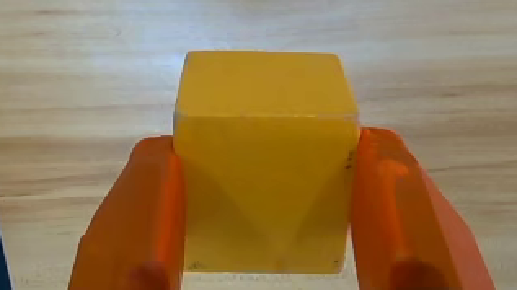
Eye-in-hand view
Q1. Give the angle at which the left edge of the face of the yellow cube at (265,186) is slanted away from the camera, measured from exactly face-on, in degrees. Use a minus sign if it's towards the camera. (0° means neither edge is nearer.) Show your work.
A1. Normal (right, down, forward): [0.01, 0.48, -0.88]
Result: -1

